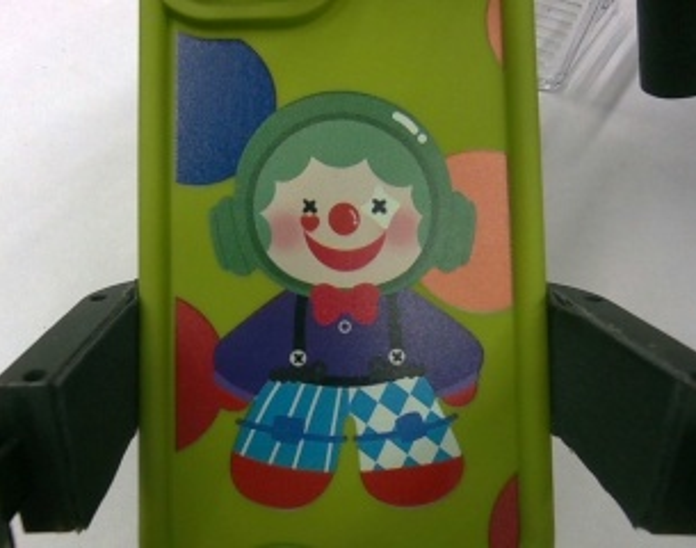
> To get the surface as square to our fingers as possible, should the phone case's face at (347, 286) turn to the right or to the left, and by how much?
0°
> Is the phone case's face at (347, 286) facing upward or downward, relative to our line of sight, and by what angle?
1° upward
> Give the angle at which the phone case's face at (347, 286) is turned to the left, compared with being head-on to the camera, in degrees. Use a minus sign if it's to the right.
-6
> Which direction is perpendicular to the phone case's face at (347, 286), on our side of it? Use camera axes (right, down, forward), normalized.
x=0.11, y=-0.05, z=-0.99
